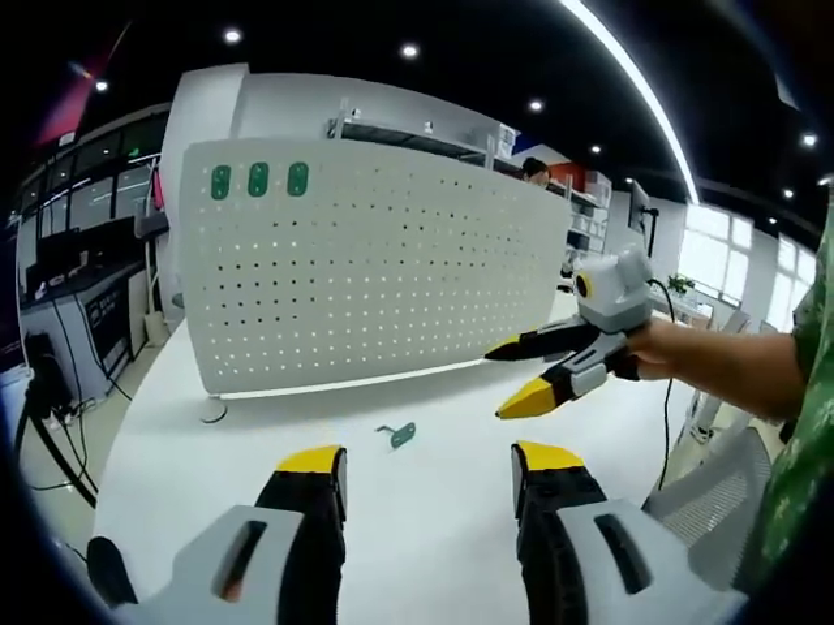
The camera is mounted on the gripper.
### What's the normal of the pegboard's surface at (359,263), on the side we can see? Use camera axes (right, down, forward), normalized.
[0.43, 0.35, -0.83]

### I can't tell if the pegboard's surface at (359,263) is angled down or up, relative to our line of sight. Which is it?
Down.

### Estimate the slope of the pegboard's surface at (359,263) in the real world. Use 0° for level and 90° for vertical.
90°.

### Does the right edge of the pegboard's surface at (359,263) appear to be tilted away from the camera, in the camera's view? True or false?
True.

